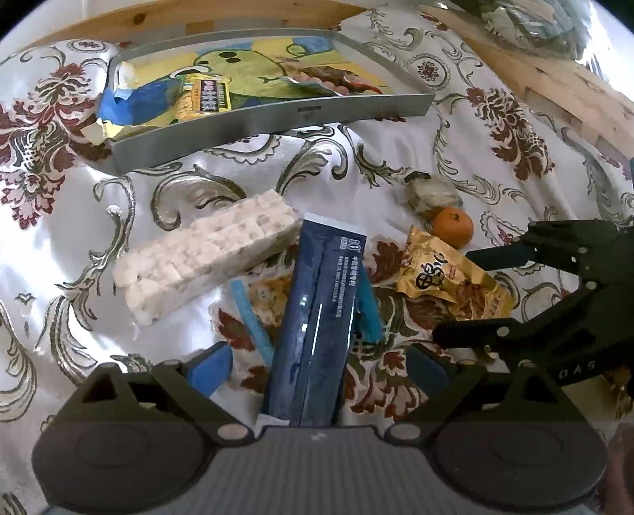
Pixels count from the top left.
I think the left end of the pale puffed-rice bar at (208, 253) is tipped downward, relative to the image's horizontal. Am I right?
Yes.
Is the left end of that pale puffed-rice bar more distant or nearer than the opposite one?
Nearer.
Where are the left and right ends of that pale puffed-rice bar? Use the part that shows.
(124, 301) and (296, 209)
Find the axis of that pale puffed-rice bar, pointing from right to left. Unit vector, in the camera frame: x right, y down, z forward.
[-0.66, 0.43, -0.62]
